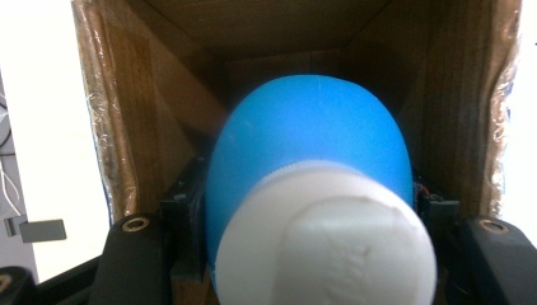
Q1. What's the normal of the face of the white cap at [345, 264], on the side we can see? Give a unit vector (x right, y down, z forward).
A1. (-0.02, 0.04, -1.00)

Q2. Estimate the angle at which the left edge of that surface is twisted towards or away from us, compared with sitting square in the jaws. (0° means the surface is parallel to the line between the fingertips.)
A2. 1° away

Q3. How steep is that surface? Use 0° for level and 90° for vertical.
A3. 7°

